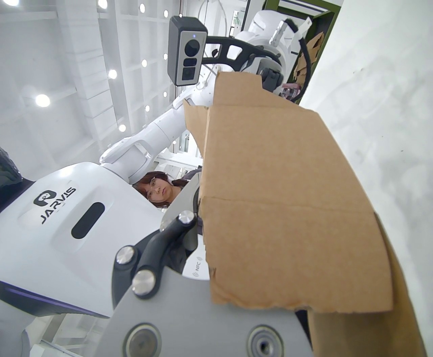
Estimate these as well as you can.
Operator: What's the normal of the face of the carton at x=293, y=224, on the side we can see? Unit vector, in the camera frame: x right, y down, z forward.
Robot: [0.08, -0.51, -0.85]
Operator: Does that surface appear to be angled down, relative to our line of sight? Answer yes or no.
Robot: No.
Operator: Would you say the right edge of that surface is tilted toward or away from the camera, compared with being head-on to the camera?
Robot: Away from the camera.
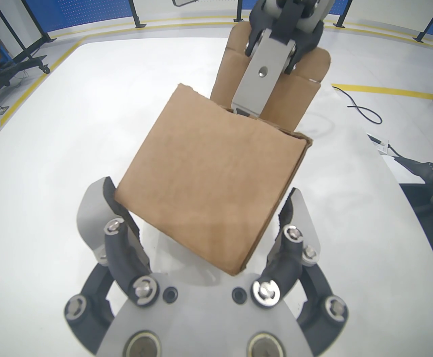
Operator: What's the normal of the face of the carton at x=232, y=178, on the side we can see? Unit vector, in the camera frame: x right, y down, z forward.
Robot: [0.00, -0.09, -1.00]
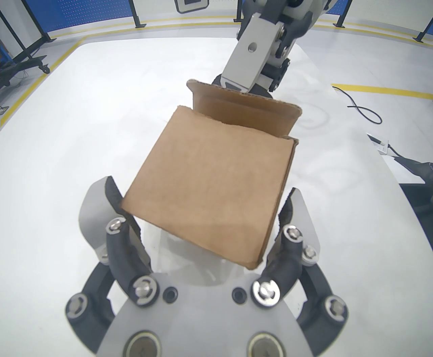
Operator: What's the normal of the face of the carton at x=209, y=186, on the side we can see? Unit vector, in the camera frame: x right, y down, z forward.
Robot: [0.06, -0.48, -0.87]
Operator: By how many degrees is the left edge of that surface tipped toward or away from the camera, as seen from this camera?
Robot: 2 degrees toward the camera.
